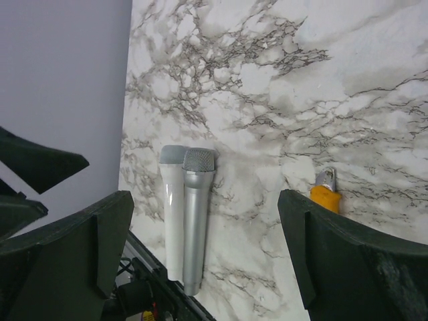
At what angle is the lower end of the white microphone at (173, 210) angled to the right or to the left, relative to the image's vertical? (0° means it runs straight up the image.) to the right by 3°
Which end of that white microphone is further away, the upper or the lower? the lower end
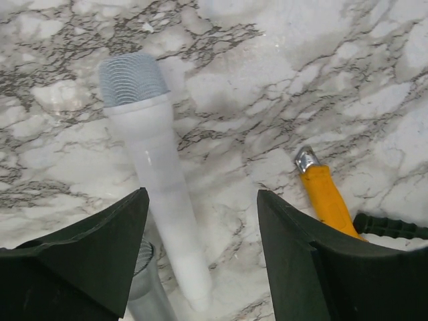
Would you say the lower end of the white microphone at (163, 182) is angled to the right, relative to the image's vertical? yes
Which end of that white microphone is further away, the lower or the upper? the lower end
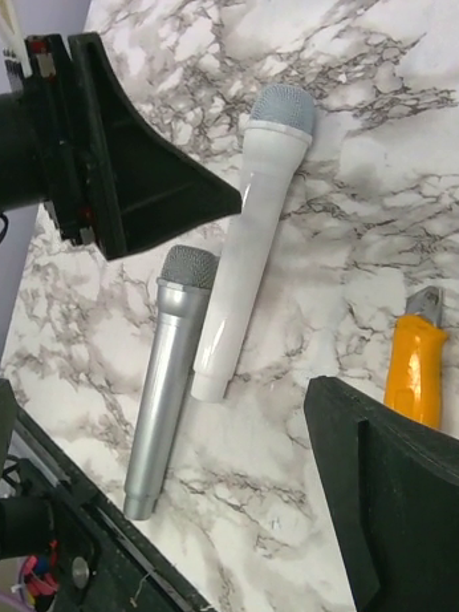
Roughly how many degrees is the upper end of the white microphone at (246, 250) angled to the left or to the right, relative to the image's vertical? to the right by 16°
